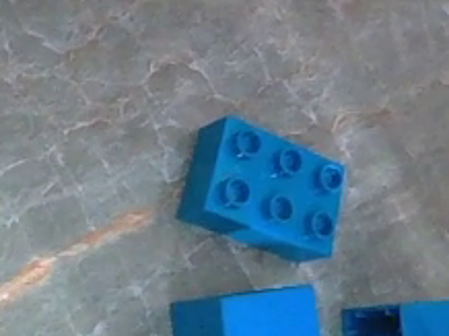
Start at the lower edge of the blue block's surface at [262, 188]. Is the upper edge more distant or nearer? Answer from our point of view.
More distant
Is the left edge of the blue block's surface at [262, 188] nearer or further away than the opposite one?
Nearer
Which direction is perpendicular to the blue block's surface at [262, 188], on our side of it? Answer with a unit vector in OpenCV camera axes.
[0.46, -0.19, -0.86]
